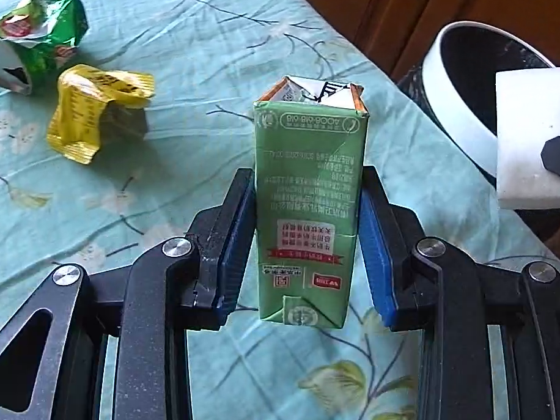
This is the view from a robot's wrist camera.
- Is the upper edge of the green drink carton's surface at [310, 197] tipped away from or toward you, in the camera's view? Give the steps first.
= Normal (right, down, forward): (-0.13, 0.50, -0.85)
Result: toward me
